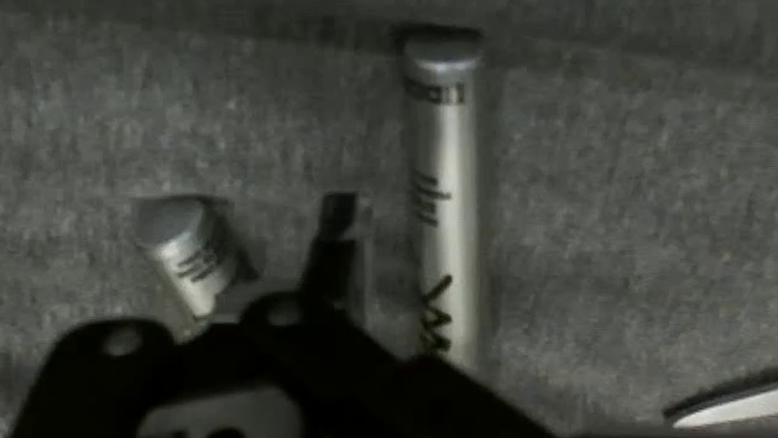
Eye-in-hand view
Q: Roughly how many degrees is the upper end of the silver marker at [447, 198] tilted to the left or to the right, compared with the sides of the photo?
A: To the left by 2°
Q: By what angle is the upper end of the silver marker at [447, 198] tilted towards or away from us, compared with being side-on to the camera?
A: Towards us by 34°
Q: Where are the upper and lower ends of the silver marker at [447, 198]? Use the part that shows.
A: [440, 29] and [454, 373]
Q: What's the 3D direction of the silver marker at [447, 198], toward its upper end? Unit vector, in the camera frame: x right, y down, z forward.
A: x=-0.07, y=-0.83, z=-0.56
